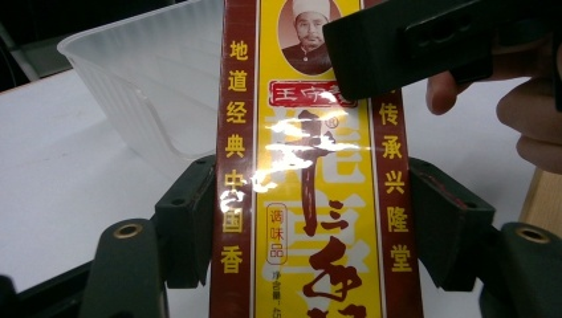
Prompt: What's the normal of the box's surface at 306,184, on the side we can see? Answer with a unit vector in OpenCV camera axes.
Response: x=0.01, y=-0.21, z=-0.98

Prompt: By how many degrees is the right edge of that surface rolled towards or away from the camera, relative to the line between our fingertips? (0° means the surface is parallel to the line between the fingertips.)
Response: 0 degrees

